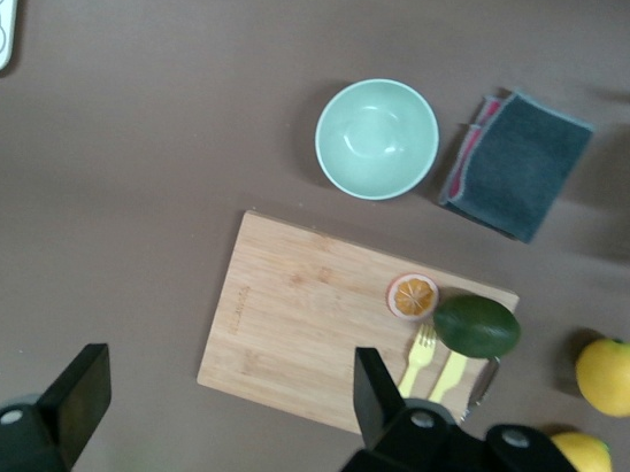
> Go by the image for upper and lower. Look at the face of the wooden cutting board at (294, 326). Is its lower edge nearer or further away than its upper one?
Further away.
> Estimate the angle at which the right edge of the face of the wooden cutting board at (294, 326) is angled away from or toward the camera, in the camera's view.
Toward the camera by 3°.
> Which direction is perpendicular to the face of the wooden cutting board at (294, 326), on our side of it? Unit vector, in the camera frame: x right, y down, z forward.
(0.00, 0.30, -0.95)
